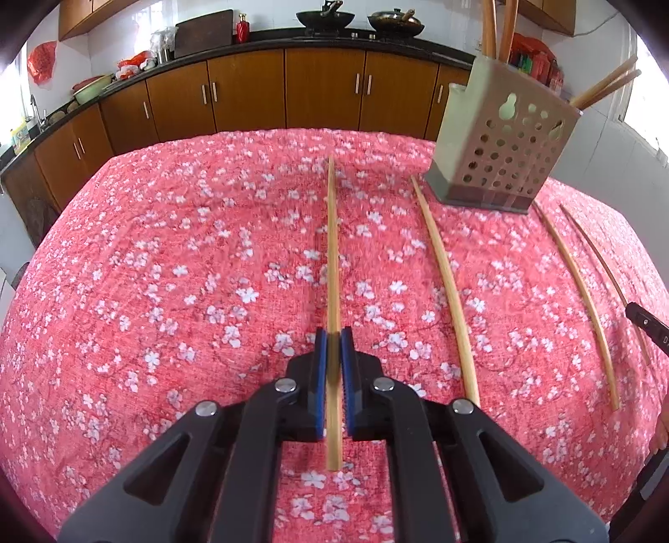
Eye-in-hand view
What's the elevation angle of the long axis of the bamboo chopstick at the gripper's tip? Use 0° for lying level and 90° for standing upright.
1 deg
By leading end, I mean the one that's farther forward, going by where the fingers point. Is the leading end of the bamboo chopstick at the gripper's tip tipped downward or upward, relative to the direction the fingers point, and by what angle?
Upward by 36 deg
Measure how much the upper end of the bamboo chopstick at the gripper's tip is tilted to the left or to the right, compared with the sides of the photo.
To the left by 1 deg
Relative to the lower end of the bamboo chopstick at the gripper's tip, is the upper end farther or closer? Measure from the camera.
Farther
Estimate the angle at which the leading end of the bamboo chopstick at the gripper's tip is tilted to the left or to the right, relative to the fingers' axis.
To the left by 1 deg
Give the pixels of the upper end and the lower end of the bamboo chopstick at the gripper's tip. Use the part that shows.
(331, 156) and (336, 470)
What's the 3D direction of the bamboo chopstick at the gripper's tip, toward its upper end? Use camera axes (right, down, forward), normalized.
x=-0.02, y=-0.78, z=0.63
